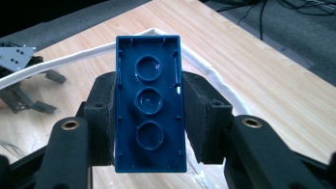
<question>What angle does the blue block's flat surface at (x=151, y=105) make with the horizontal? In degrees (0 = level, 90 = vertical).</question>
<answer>25 degrees.</answer>
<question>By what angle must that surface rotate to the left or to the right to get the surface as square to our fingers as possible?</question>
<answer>Turn it 2 degrees right.</answer>
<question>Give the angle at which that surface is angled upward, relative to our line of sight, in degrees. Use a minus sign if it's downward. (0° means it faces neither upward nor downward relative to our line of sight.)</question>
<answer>5</answer>
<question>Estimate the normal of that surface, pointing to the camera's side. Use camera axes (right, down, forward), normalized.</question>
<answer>[0.15, -0.13, -0.98]</answer>
